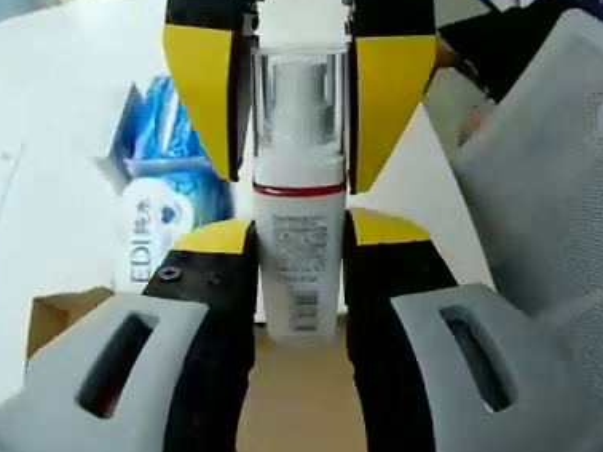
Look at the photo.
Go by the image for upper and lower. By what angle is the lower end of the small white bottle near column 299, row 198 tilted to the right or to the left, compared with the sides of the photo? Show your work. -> Ends: lower column 298, row 342; upper column 299, row 50
Result: 0°
